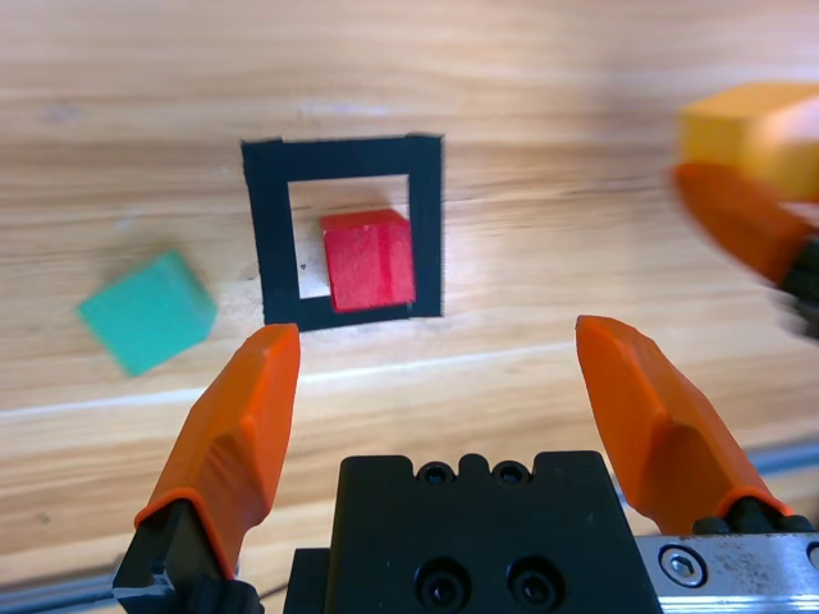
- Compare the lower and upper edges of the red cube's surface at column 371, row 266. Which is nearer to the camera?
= The upper edge.
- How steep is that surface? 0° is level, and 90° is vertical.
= 2 degrees.
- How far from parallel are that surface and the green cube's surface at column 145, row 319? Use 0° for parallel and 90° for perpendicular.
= 2 degrees.
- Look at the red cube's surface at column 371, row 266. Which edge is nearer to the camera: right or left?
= The left edge.
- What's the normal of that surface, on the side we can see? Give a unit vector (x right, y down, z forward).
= x=0.25, y=0.33, z=-0.91
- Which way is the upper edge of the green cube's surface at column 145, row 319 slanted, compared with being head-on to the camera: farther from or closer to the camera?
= Closer to the camera.
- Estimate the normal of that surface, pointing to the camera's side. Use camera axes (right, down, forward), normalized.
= x=0.22, y=0.31, z=-0.93
